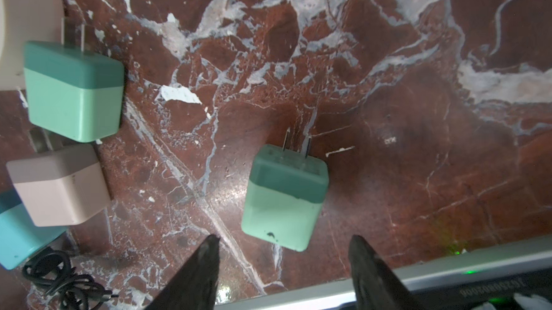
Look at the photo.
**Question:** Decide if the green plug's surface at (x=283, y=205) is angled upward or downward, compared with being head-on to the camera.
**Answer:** Down

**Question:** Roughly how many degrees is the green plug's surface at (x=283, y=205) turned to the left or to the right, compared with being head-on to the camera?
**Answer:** Left by 8 degrees

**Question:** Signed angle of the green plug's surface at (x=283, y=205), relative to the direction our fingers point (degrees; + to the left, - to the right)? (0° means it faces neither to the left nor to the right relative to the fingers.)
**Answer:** 8

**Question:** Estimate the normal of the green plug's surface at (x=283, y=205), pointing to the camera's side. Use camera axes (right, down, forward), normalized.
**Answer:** (-0.15, 0.35, -0.93)

